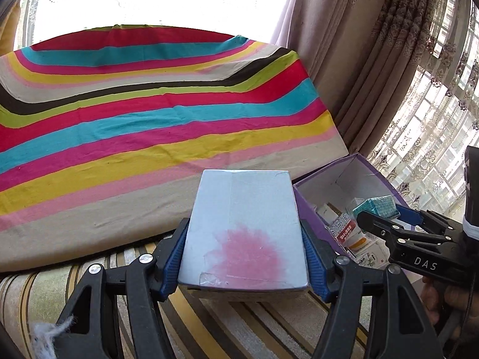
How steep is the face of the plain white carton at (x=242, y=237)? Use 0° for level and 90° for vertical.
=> 16 degrees
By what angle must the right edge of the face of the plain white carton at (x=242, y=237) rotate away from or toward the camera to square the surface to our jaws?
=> 0 degrees
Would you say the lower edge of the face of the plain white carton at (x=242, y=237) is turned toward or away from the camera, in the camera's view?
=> toward the camera
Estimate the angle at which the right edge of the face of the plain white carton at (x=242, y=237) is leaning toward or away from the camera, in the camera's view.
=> 1 degree away from the camera
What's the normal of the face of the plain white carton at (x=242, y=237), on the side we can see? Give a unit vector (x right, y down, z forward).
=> [0.00, -0.71, -0.70]
